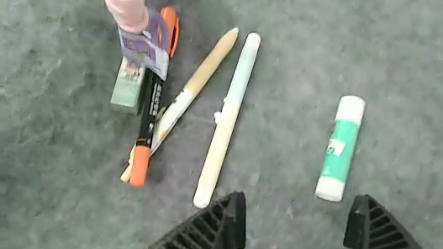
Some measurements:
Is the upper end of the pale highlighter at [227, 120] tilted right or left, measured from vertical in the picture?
Right.
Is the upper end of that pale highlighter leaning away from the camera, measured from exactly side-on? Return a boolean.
True
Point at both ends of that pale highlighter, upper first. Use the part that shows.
[255, 32] and [199, 207]
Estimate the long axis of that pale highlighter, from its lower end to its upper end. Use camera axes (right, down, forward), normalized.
(0.29, -0.90, 0.34)
